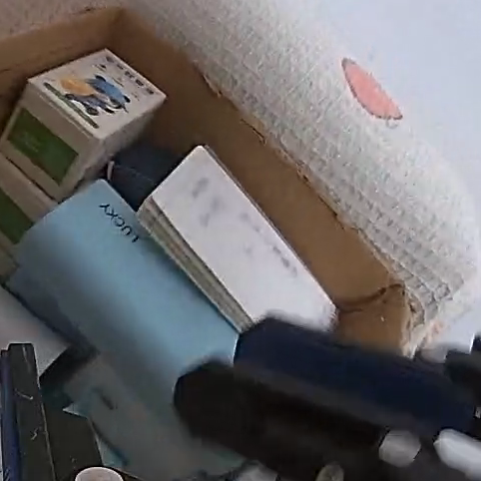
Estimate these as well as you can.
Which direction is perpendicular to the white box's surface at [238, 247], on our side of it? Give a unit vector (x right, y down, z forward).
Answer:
x=0.67, y=-0.44, z=-0.60
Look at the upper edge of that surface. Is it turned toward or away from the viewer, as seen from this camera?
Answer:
away from the viewer
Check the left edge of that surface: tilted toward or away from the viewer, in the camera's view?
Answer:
toward the viewer
